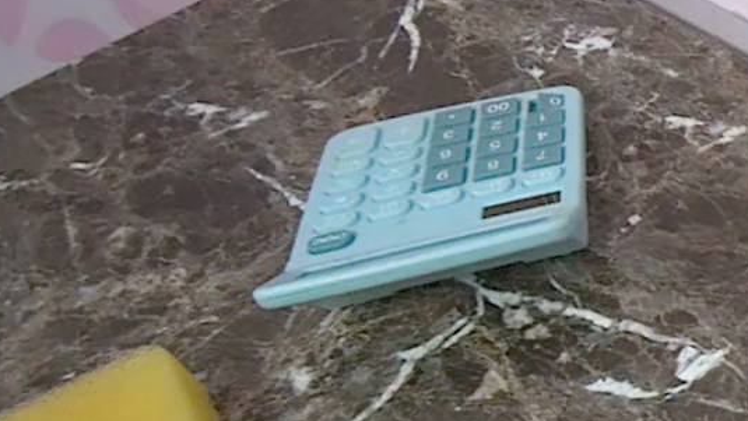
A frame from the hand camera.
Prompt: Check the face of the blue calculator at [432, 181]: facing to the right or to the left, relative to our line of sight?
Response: To the left

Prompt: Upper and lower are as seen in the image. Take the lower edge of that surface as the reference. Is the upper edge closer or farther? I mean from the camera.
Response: Farther

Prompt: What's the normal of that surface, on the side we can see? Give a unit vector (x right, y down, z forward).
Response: x=-0.40, y=-0.77, z=-0.50

